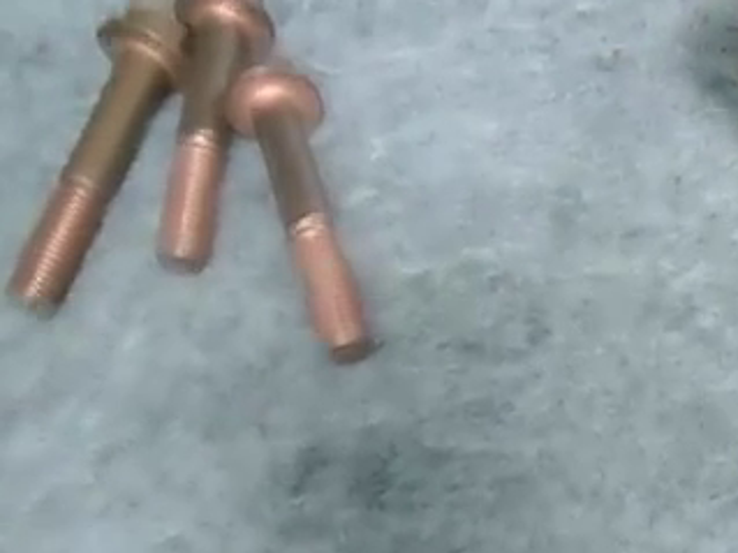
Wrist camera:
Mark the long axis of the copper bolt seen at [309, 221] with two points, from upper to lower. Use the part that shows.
[263, 66] and [351, 361]

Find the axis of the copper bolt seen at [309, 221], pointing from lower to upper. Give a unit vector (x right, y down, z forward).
(-0.19, -0.72, 0.67)

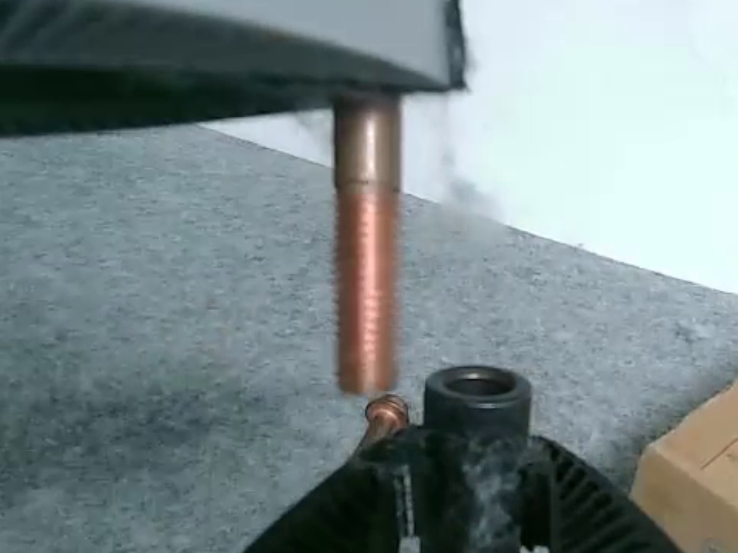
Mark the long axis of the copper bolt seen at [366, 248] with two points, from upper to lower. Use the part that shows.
[364, 96] and [367, 393]

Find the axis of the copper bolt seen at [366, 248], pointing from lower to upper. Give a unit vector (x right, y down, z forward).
(0.00, -0.99, 0.10)

